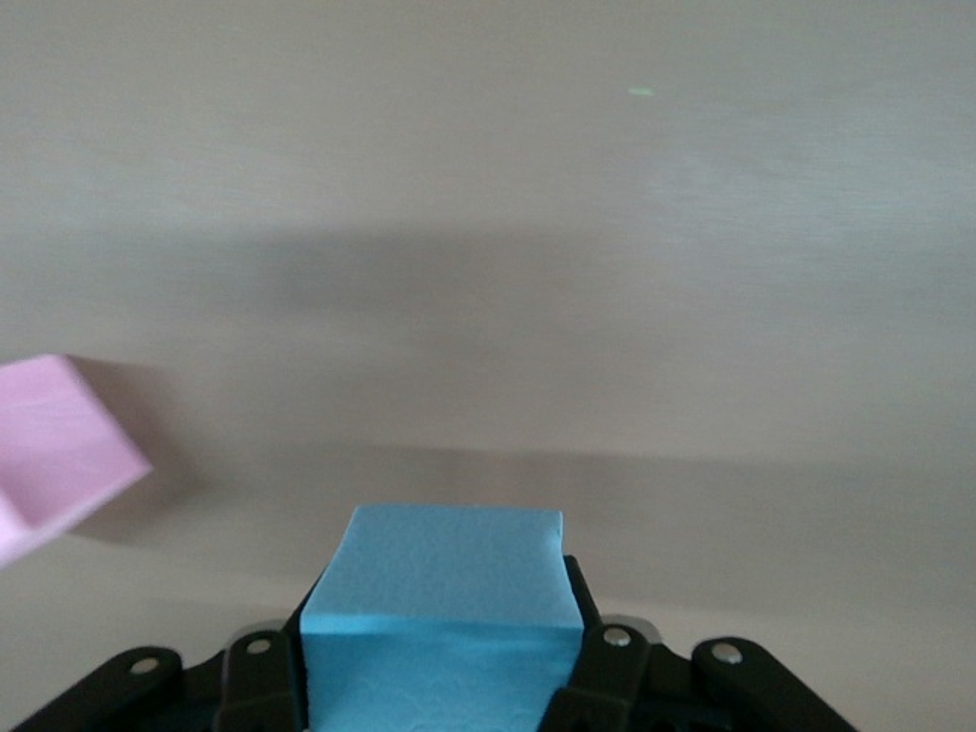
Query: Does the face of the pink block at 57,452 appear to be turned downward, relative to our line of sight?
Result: No
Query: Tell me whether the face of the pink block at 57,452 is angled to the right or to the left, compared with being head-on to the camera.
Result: To the right
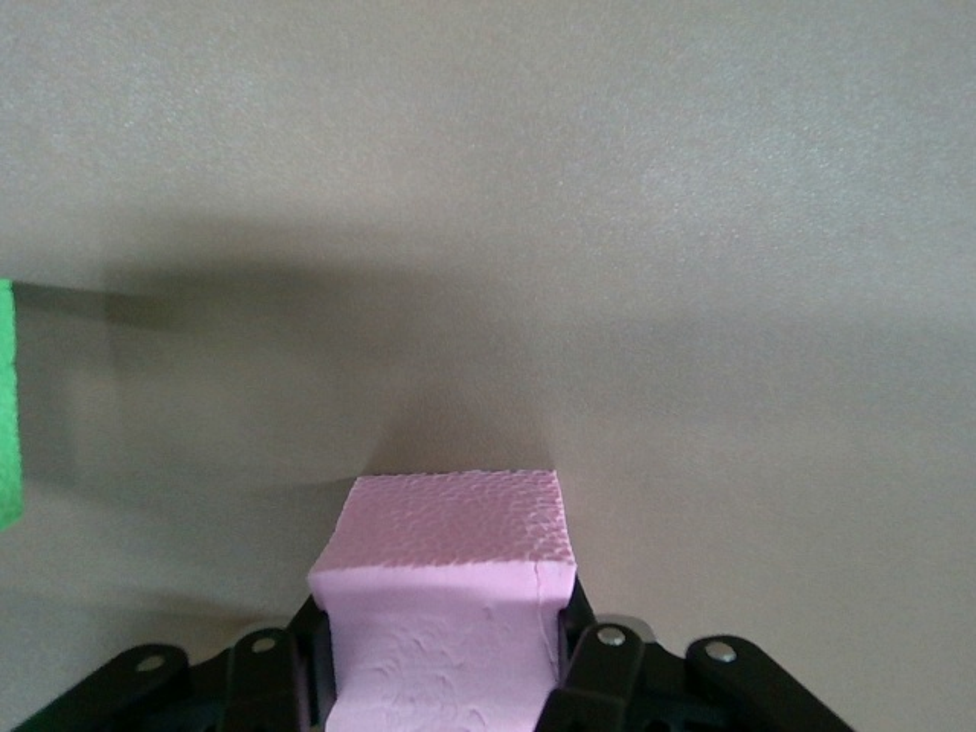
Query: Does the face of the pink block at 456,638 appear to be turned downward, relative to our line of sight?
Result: Yes
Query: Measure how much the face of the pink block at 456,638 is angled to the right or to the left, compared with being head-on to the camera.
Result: To the left by 4 degrees
